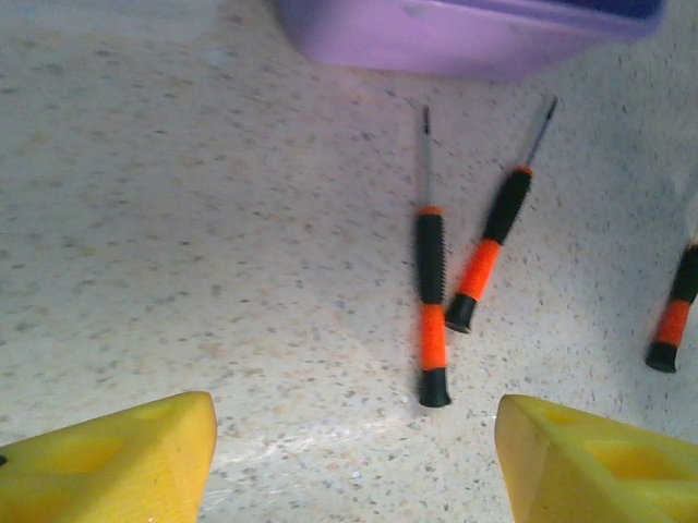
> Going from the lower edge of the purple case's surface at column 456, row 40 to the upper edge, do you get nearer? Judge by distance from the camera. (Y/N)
Y
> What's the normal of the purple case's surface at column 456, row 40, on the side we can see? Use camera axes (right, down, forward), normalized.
(0.03, 0.99, 0.14)
